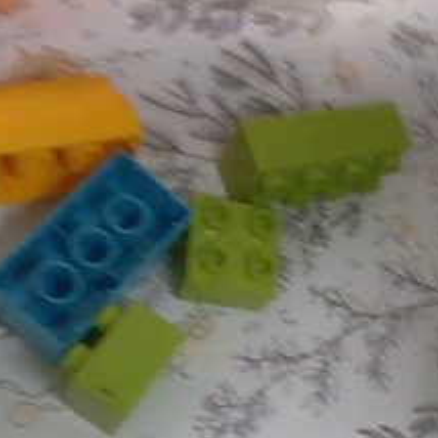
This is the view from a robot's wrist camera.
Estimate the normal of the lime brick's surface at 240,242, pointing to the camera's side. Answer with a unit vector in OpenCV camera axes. (0.28, -0.41, -0.87)
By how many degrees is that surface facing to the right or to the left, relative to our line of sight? 19° right
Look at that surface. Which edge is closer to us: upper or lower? Lower
